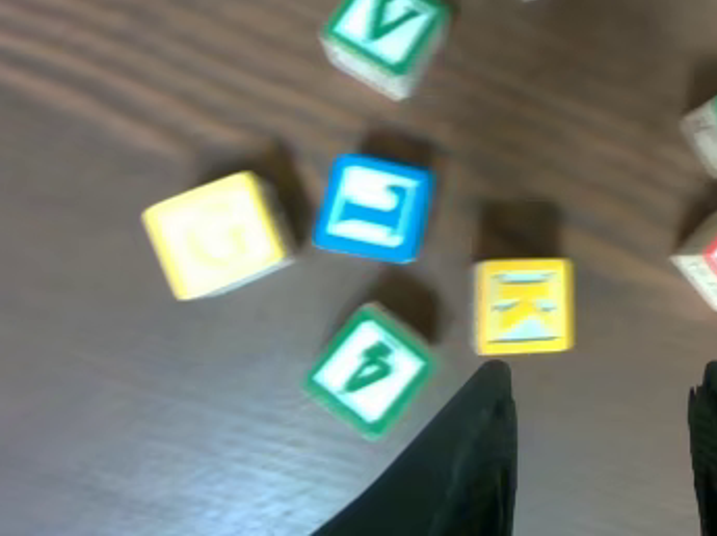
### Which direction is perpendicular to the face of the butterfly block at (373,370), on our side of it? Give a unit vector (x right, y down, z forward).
[-0.07, 0.00, -1.00]

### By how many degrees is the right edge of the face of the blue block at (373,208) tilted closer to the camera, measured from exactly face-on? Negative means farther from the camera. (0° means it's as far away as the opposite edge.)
3

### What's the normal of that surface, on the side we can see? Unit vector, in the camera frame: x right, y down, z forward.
[-0.07, -0.02, -1.00]

